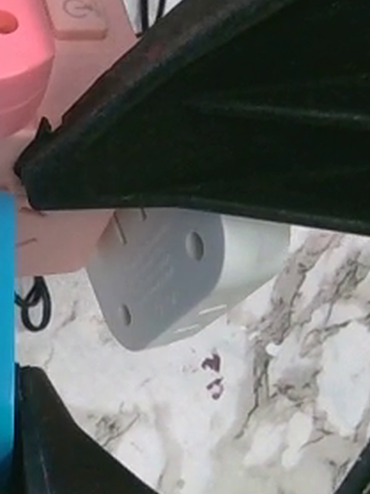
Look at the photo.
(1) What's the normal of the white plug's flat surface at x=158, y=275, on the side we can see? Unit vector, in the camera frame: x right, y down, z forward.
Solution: x=-0.77, y=0.22, z=-0.60
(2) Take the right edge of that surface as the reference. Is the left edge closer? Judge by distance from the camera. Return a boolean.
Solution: False
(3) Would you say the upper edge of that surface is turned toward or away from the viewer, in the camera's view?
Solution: Toward the viewer
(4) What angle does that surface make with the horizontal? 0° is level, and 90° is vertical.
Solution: 88°
